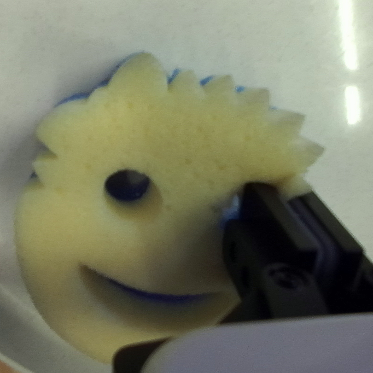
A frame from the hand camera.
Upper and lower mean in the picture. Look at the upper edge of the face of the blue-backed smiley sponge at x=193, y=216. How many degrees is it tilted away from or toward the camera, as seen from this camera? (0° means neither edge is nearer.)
20 degrees toward
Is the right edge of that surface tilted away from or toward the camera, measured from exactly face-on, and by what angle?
8 degrees away
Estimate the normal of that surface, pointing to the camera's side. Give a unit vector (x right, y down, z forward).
x=0.12, y=0.28, z=-0.95
